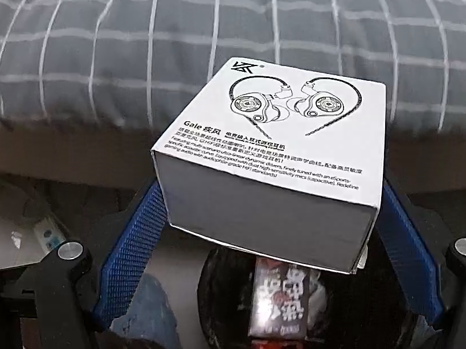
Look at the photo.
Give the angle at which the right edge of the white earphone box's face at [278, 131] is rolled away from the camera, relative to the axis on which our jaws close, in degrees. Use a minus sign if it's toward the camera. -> 2
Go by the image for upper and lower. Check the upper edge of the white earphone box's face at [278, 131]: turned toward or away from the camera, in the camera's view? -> Away
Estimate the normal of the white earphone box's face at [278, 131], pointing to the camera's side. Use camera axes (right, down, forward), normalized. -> [-0.02, -0.68, -0.73]
